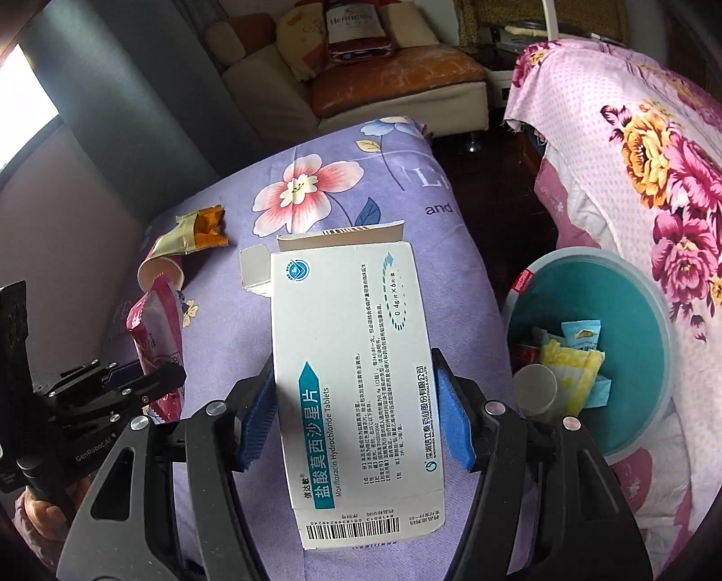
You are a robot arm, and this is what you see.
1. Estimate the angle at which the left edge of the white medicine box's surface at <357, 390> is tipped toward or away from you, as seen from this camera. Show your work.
Normal (right, down, forward): (0.06, -0.32, -0.95)
Result: 3° toward me.
